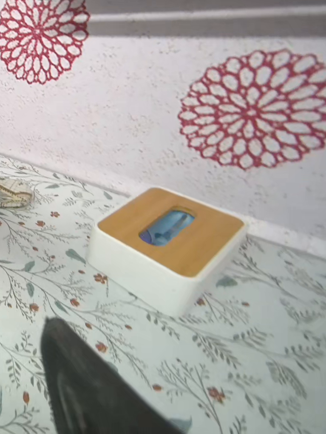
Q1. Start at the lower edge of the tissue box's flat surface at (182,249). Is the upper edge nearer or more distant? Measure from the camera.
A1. more distant

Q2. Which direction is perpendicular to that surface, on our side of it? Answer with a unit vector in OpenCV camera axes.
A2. [0.27, -0.83, -0.49]

